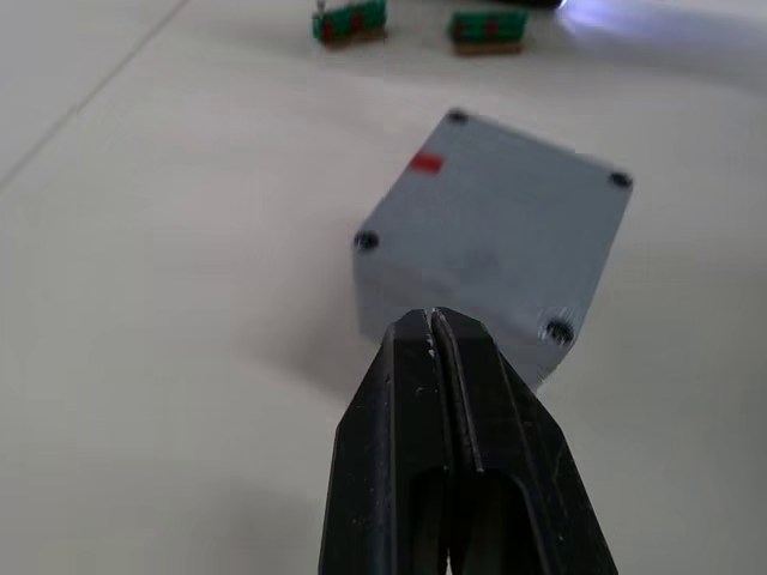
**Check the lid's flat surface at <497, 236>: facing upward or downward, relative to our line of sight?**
up

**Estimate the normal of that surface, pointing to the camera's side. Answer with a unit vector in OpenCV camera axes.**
x=0.03, y=-0.58, z=-0.82

